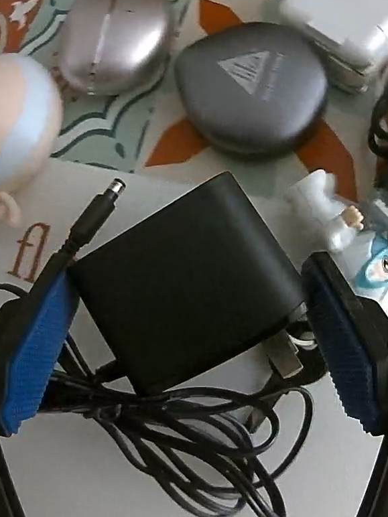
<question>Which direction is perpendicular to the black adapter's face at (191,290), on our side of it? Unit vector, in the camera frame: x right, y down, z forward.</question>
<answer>[-0.11, -0.07, -0.99]</answer>
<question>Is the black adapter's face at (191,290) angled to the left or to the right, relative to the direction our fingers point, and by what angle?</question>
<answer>9° left</answer>
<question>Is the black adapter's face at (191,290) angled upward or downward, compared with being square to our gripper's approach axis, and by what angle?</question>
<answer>33° up</answer>
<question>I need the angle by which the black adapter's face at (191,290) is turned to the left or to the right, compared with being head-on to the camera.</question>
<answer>7° left</answer>
